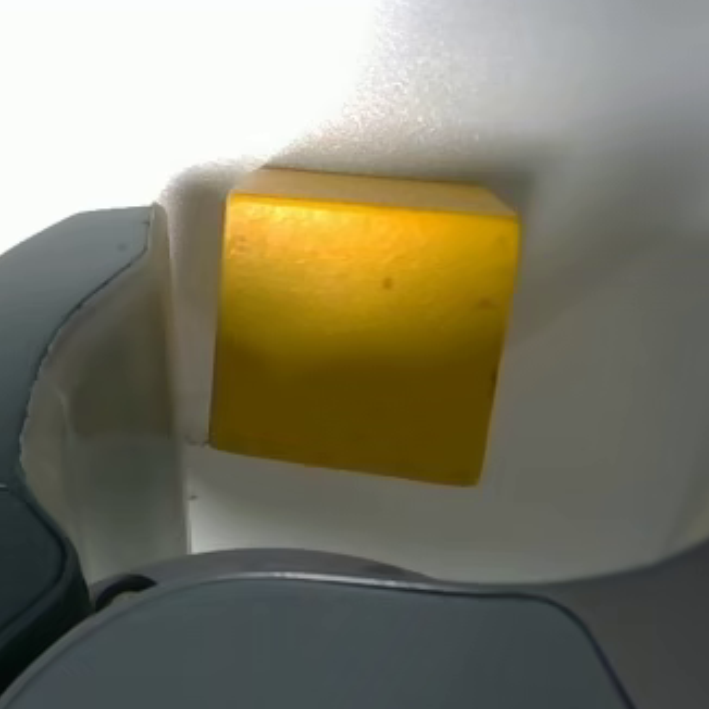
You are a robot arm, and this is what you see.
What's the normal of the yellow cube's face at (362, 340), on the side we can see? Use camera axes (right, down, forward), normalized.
x=0.06, y=0.18, z=-0.98
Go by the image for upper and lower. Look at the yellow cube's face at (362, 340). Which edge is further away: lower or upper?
The lower edge
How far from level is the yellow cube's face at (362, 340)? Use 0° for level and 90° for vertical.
9 deg
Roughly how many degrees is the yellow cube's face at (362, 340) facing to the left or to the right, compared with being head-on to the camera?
To the right by 4 deg
